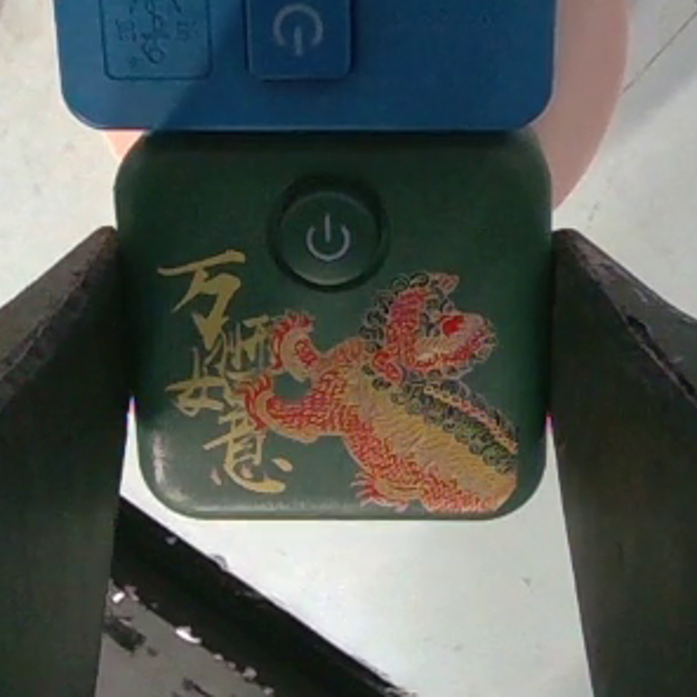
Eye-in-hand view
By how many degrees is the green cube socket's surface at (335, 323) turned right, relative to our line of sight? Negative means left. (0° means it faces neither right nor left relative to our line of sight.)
-3
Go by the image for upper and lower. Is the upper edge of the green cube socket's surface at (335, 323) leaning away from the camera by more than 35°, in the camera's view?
No.
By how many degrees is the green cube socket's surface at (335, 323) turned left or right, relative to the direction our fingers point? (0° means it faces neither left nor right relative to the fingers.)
2° left.
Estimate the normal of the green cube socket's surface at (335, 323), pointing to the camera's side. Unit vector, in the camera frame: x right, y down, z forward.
x=-0.03, y=0.46, z=-0.89
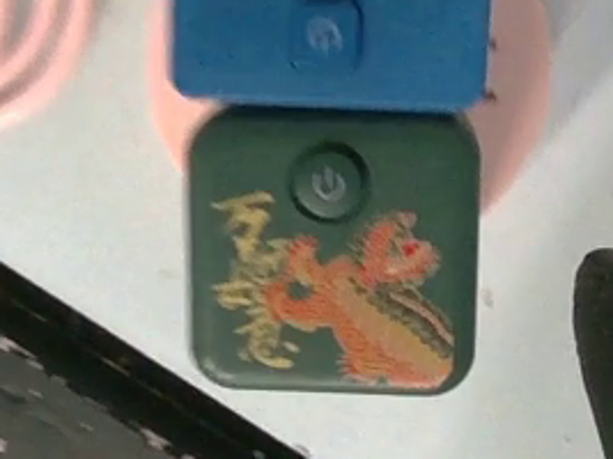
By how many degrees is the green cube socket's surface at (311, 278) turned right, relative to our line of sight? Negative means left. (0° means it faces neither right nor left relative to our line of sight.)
-5
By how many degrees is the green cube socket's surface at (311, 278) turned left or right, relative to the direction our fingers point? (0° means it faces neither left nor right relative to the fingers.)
8° left.
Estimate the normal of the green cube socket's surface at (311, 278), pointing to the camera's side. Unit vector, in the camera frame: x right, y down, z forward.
x=-0.08, y=0.24, z=-0.97
